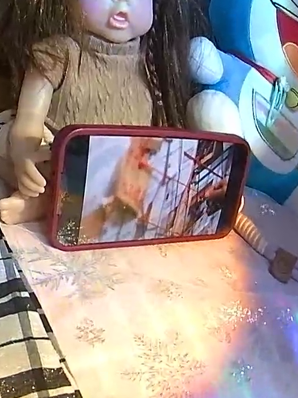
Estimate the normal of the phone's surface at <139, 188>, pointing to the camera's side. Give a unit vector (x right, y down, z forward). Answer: x=0.53, y=0.40, z=-0.74
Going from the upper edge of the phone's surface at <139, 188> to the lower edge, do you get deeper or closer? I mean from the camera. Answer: deeper
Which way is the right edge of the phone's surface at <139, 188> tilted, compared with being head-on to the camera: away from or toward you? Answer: away from me
